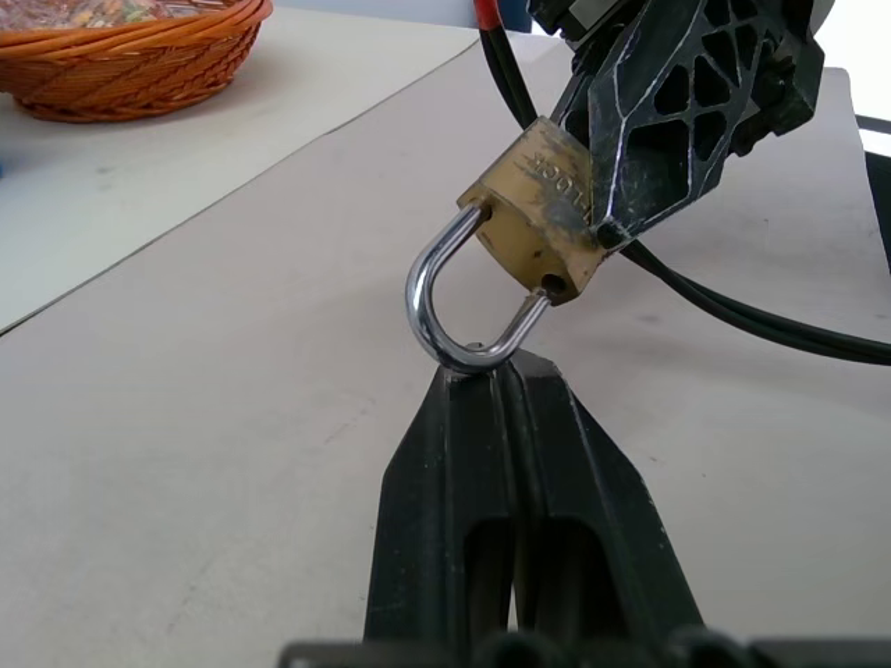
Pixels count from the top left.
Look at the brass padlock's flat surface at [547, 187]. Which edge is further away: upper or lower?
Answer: The upper edge.
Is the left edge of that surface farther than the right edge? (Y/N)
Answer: N
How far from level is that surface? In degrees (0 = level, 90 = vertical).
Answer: 39°.
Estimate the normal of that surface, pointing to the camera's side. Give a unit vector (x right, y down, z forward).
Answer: x=0.28, y=-0.20, z=-0.94
